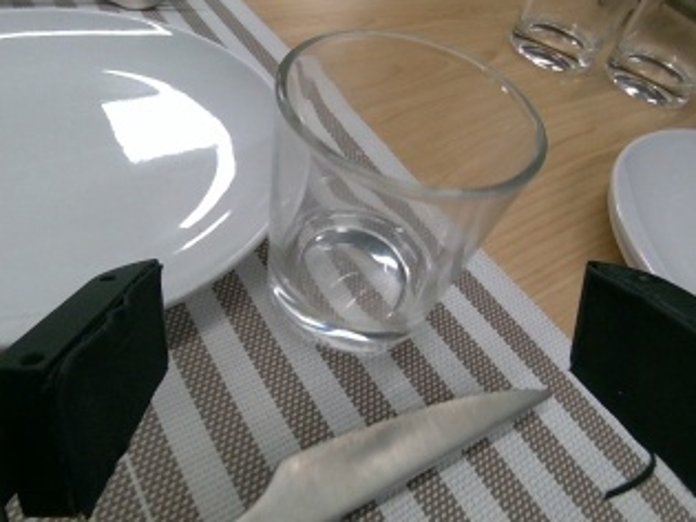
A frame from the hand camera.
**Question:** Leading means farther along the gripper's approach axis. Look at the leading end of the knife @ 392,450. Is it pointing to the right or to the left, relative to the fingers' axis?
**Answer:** to the right

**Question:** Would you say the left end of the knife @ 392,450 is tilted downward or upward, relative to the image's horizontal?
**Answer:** downward

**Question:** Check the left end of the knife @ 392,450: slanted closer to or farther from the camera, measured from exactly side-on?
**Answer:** closer to the camera

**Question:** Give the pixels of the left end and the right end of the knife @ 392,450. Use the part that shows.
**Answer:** 235,513 and 546,388

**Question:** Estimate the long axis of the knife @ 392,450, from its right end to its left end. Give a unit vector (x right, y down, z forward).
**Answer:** (-0.90, 0.22, -0.37)

